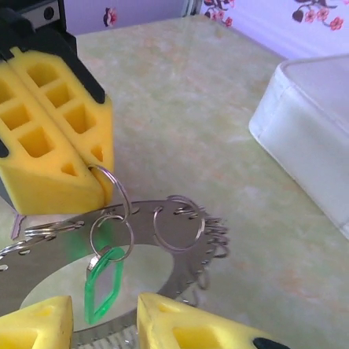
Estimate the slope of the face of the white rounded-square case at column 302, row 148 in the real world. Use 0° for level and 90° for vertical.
90 degrees.
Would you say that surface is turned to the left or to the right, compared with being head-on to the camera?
Left.
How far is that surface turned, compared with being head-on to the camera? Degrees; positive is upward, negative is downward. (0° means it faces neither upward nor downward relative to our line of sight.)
-10
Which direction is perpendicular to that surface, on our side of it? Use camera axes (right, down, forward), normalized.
[-0.88, 0.17, -0.44]
